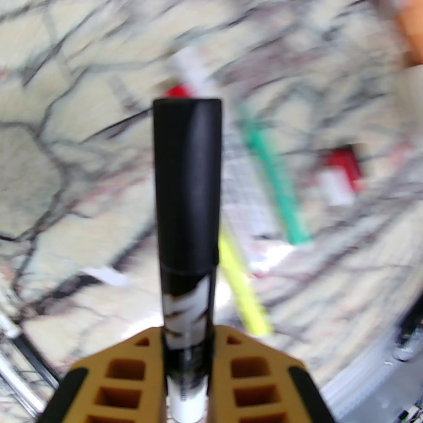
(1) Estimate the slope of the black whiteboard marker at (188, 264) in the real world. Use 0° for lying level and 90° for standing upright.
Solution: 14 degrees
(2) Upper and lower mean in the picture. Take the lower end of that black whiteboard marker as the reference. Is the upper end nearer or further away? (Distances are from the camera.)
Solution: Nearer
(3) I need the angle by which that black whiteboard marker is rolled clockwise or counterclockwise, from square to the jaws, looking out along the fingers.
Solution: Counterclockwise by 1 degree
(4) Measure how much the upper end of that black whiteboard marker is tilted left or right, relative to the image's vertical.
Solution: 0 degrees
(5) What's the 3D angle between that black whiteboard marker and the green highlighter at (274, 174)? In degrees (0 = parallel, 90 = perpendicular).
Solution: 28 degrees
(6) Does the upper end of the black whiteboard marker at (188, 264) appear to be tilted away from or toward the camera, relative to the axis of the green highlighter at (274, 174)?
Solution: Toward the camera
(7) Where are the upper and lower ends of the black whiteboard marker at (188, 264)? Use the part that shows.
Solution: (188, 98) and (188, 422)
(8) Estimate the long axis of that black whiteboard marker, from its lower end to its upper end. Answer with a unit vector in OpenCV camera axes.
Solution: [0.03, -0.93, -0.37]
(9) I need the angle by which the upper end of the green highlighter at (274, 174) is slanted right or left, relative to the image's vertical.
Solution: Left by 24 degrees
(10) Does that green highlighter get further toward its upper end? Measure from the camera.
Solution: No
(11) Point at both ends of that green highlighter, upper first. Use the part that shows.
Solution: (240, 105) and (302, 245)
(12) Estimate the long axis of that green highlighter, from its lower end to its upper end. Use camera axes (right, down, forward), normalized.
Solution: [-0.44, -0.87, -0.23]
